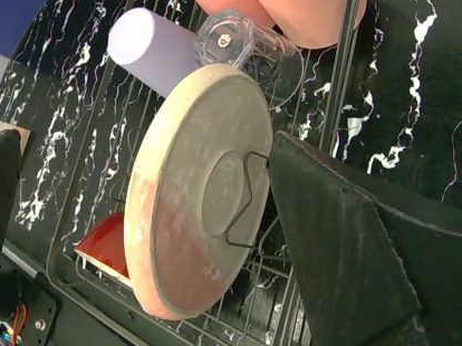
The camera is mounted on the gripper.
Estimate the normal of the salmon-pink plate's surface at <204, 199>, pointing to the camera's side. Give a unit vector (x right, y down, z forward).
(0.87, 0.22, -0.44)

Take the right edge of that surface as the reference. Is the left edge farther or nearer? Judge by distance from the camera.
Nearer.

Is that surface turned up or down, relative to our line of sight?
Down.

